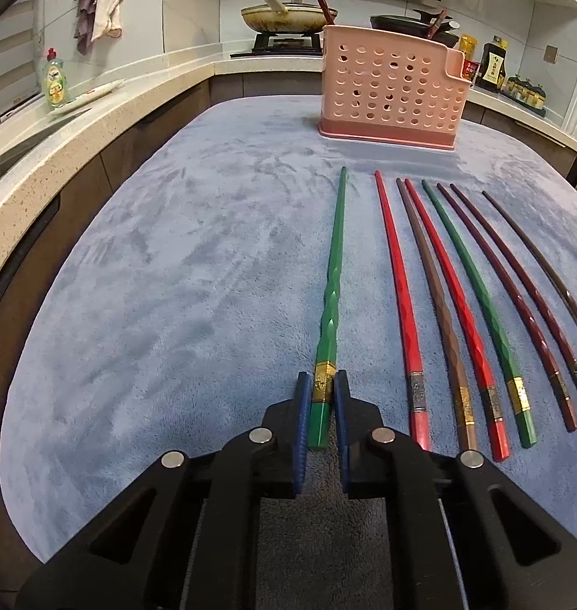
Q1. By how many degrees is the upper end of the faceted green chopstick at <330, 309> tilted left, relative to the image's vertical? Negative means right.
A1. -5

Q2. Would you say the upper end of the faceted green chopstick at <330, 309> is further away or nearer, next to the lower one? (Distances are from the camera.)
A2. further away

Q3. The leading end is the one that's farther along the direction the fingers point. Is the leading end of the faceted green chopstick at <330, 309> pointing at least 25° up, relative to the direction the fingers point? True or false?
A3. true

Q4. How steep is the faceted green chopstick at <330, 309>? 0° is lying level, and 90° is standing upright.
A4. 0°

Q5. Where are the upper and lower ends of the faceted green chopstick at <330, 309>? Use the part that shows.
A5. <343, 167> and <316, 450>

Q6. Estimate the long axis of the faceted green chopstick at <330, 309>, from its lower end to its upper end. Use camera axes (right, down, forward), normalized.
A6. (0.16, -0.80, 0.58)

